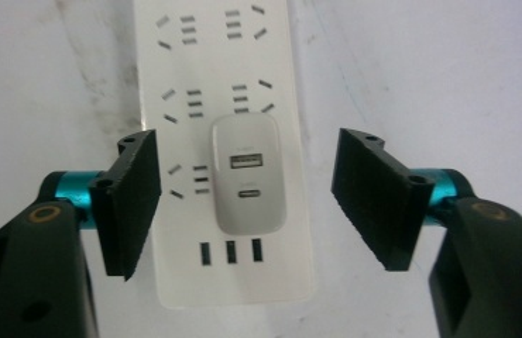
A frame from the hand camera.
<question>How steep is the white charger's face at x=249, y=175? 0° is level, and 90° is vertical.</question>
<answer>0°</answer>
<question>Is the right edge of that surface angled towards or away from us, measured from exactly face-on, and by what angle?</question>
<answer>0°</answer>
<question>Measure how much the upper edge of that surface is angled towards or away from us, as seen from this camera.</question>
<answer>away by 1°</answer>
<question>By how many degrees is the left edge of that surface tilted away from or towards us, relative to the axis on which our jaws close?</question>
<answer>away by 5°</answer>
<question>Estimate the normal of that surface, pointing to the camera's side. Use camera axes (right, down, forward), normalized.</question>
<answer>[0.04, -0.03, -1.00]</answer>
